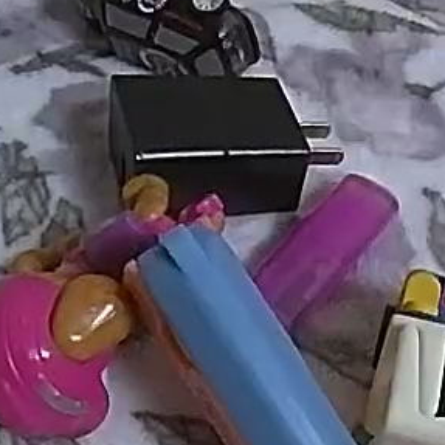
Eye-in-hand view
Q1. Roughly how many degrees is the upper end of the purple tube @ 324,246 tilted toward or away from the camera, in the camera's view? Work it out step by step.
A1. Ends: upper 381,184; lower 267,308
Axis, lower to upper (right, down, forward): x=0.56, y=-0.56, z=0.61
Result: away from the camera by 41°

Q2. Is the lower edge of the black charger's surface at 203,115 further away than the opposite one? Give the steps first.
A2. Normal (right, down, forward): x=0.18, y=-0.70, z=-0.69
Result: no

